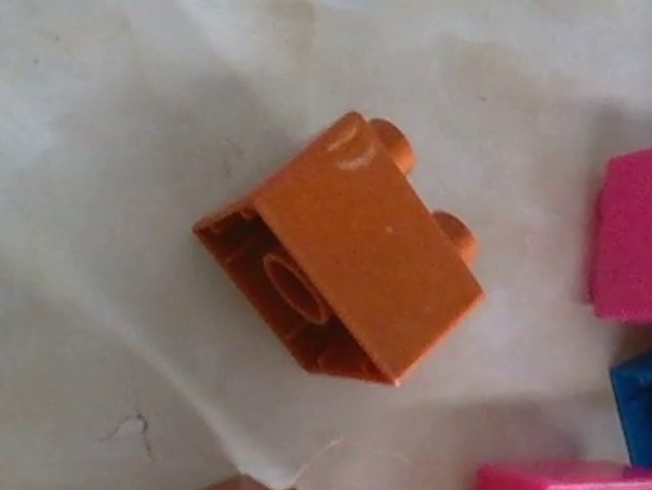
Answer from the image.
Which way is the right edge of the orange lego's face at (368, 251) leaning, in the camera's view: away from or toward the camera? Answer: away
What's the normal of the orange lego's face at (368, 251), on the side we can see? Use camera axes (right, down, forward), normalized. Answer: [0.36, -0.09, -0.93]
